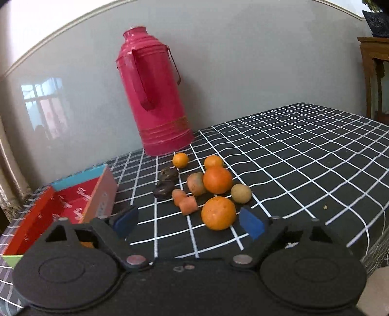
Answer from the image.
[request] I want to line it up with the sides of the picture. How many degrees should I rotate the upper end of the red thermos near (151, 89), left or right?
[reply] turn it right by 16°
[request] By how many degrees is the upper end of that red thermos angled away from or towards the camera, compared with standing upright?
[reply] towards by 1°
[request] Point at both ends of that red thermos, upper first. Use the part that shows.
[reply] (134, 27) and (171, 153)
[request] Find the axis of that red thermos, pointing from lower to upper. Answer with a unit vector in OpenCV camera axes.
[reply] x=-0.23, y=-0.88, z=-0.41
